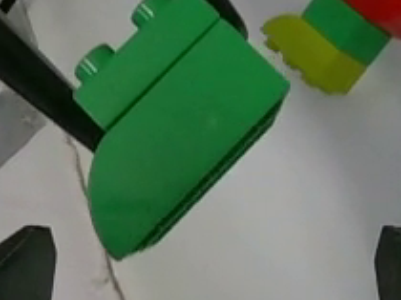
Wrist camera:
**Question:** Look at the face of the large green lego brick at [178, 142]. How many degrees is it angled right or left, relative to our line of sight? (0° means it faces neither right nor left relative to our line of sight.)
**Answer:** left by 5°

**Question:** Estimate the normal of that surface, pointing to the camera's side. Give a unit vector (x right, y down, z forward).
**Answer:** [-0.06, -0.10, -0.99]

